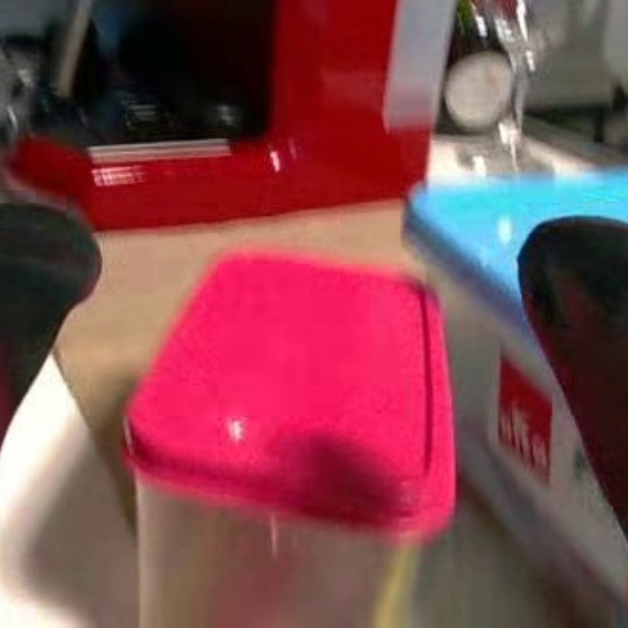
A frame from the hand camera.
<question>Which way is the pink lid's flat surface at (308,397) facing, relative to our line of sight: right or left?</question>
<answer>right</answer>
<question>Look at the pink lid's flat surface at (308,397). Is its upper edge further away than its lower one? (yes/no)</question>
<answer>yes</answer>
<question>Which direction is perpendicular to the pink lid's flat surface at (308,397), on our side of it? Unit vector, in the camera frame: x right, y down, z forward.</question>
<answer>[0.10, -0.85, -0.52]</answer>
